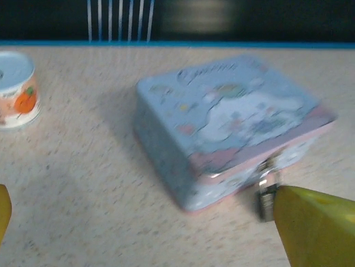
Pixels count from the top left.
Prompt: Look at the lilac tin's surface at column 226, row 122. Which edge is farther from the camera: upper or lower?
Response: The upper edge.

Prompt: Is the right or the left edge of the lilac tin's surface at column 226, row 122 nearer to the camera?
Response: The left edge.

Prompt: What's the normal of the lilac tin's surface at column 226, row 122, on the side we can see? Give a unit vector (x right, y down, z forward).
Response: (0.18, -0.65, -0.74)

